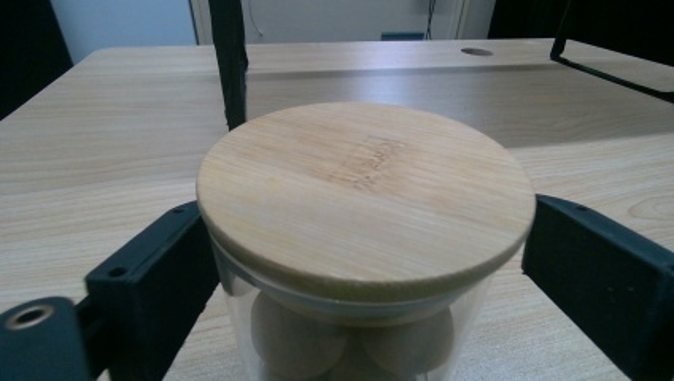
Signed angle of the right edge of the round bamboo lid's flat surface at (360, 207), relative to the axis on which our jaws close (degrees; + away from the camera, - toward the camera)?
1
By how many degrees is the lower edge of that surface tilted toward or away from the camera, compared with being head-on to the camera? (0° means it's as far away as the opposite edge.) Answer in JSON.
{"direction": "toward", "degrees": 52}
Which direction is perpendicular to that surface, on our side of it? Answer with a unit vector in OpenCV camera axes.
[0.02, -0.82, -0.58]
